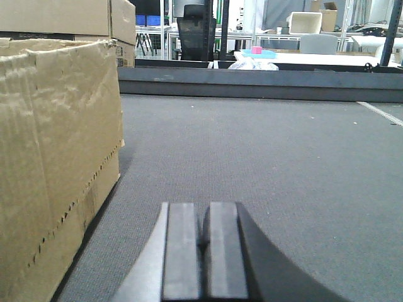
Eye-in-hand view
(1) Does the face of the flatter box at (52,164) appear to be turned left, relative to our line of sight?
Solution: no
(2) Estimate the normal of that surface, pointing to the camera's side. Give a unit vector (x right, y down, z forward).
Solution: x=1.00, y=0.04, z=0.00
